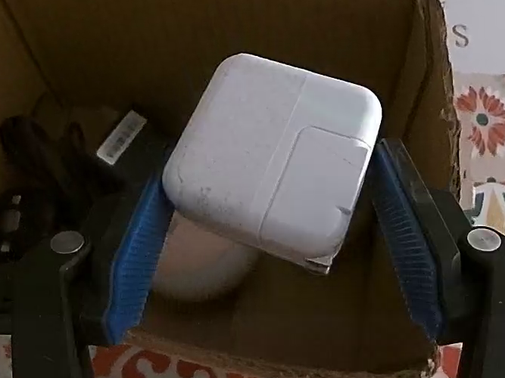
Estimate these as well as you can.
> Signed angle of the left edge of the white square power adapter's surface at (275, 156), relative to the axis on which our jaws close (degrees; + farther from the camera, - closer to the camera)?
0
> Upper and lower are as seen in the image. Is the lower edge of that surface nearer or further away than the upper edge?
Nearer
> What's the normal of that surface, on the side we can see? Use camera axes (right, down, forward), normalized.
x=-0.04, y=-0.25, z=-0.97
